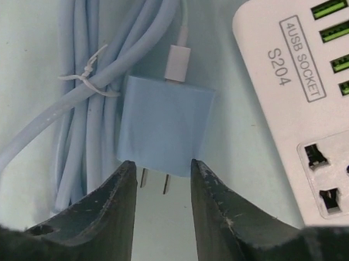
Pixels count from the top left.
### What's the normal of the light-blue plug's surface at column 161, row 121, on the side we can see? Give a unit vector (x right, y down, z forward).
x=-0.05, y=0.15, z=-0.99

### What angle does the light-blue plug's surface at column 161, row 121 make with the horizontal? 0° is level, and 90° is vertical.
11°

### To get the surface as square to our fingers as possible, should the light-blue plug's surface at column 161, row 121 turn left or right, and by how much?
turn it 6° right

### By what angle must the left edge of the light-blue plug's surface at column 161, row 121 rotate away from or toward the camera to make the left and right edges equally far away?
turn it 5° toward the camera

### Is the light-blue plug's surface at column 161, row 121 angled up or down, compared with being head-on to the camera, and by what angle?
7° down

